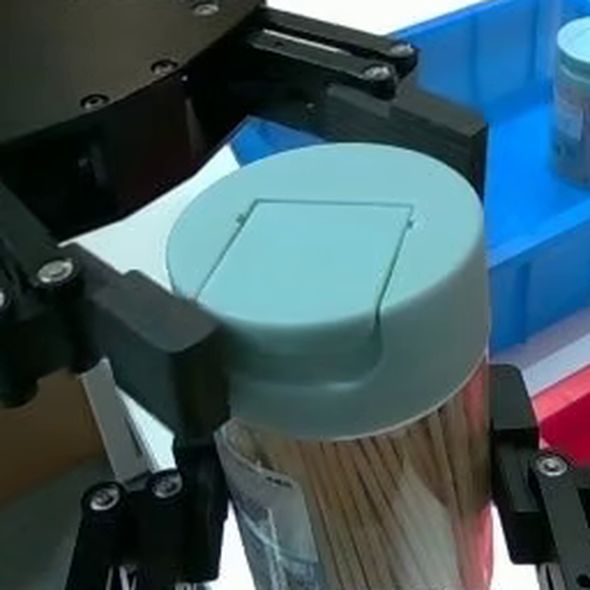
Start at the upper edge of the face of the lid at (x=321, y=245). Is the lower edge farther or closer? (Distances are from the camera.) Closer
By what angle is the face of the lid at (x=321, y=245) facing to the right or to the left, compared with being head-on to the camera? To the left by 6 degrees
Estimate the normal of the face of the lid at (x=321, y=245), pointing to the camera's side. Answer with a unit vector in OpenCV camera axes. x=-0.08, y=-0.74, z=-0.67
